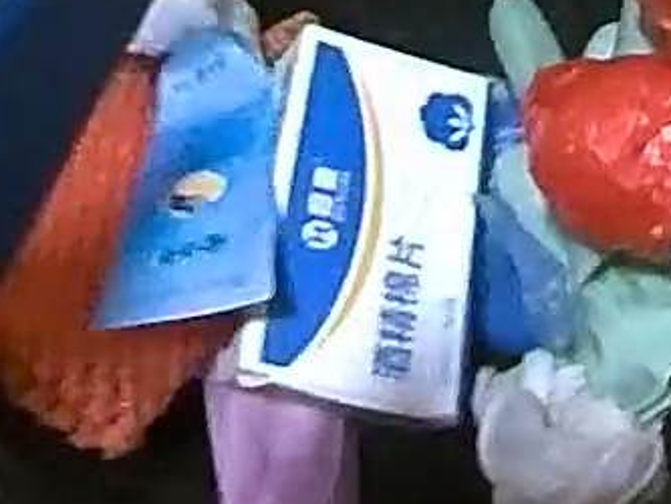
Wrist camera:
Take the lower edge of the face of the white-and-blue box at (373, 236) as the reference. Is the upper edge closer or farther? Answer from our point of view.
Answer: farther
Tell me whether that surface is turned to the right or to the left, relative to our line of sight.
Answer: right
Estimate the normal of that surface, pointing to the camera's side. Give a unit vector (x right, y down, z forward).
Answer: (0.23, -0.24, -0.94)
